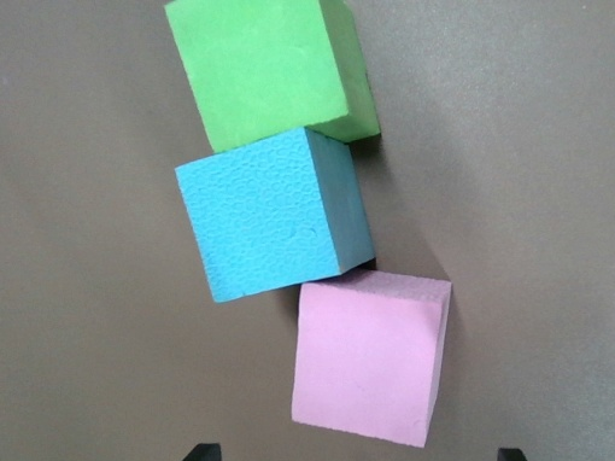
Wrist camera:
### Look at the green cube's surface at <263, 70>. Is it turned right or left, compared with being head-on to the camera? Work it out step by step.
Normal (right, down, forward): (-0.34, 0.08, -0.94)
Result: left

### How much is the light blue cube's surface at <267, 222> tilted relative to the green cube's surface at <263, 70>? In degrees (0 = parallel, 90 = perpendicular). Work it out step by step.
Normal (right, down, forward): (-0.33, 0.06, -0.94)
Other normal: (-0.34, 0.08, -0.94)
Result: 1 degree

